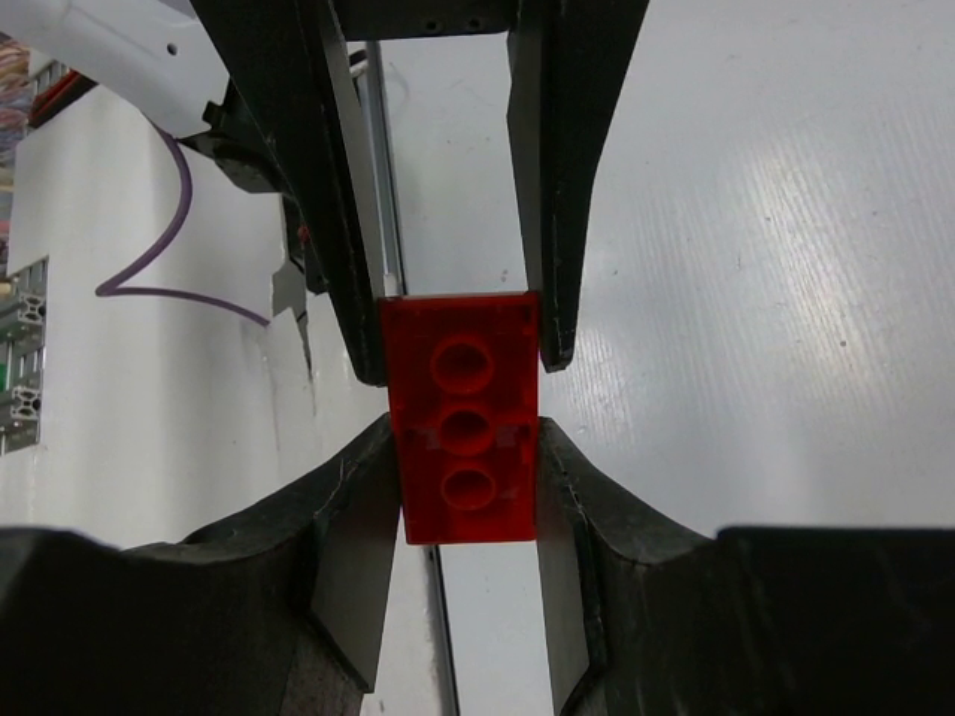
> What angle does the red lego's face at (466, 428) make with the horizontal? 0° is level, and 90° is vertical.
44 degrees
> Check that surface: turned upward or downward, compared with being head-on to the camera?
Downward
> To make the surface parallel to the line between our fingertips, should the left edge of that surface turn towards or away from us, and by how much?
Turn it away from us by 1 degree
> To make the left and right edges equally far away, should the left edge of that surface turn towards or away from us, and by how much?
Turn it towards us by 1 degree
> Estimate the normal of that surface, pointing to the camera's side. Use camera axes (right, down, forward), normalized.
x=-0.01, y=0.41, z=-0.91
